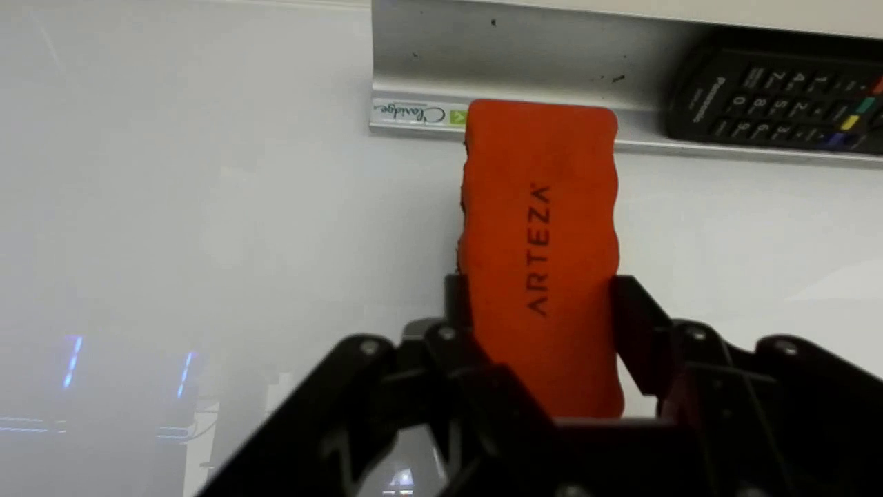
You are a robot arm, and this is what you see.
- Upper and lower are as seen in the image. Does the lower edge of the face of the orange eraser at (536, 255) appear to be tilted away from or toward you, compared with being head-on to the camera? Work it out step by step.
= Normal (right, down, forward): (0.05, -0.24, -0.97)
Result: toward
